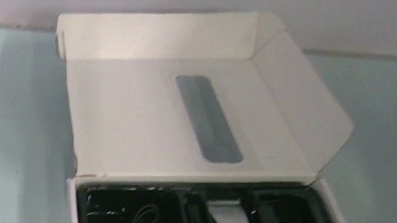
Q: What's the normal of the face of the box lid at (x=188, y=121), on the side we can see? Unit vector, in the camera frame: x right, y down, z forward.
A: x=0.30, y=-0.74, z=-0.60
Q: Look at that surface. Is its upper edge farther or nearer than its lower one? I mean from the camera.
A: Farther.
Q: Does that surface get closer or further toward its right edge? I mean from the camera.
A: Further.
